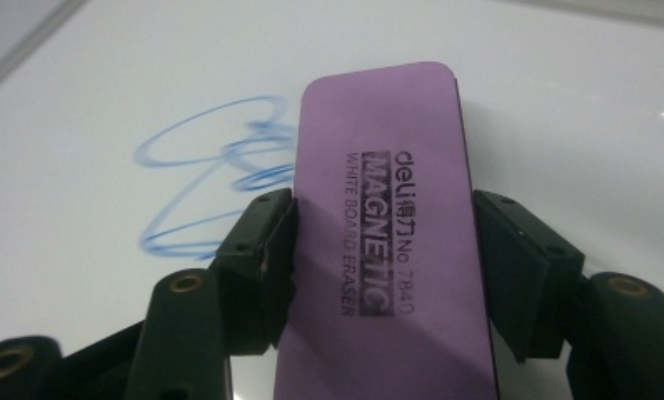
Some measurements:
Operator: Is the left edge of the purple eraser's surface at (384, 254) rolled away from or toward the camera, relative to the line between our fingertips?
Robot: Away.
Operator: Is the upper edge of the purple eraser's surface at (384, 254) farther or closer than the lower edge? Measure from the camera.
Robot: Farther.
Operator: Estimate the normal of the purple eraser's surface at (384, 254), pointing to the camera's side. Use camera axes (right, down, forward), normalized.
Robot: (-0.22, -0.35, -0.91)
